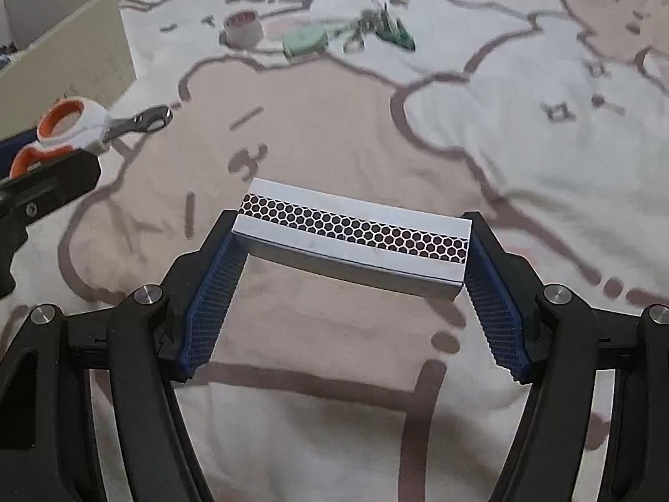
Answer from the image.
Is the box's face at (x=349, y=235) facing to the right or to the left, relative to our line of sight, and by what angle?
to the left by 5 degrees
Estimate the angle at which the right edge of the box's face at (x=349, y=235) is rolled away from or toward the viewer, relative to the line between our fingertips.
toward the viewer by 5 degrees
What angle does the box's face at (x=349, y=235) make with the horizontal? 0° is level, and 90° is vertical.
9 degrees
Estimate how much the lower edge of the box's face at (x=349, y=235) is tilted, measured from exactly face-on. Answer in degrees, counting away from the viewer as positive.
-25
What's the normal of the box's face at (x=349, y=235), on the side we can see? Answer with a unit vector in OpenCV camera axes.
(-0.12, -0.38, -0.92)
